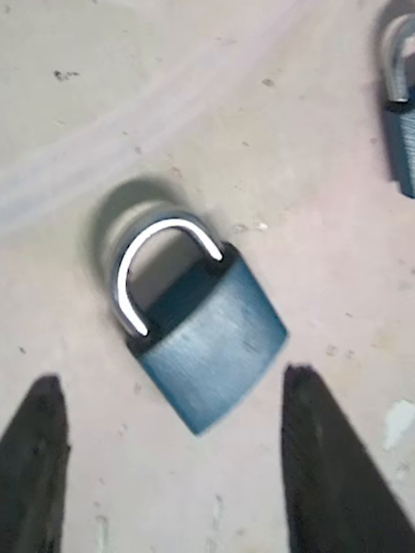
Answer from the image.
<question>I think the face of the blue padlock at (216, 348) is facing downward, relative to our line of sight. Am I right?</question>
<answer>Yes.</answer>
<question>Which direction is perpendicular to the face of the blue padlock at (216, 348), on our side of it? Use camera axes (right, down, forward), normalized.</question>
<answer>x=0.44, y=0.44, z=-0.78</answer>
